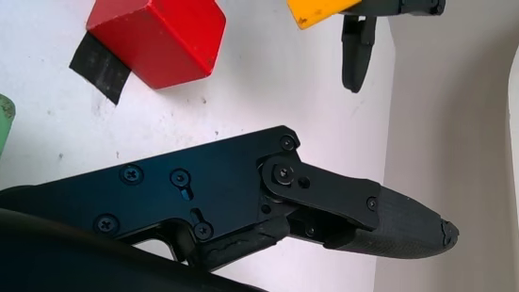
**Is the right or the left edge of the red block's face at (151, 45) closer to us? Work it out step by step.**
Normal (right, down, forward): x=-0.19, y=0.86, z=-0.47
Result: Right

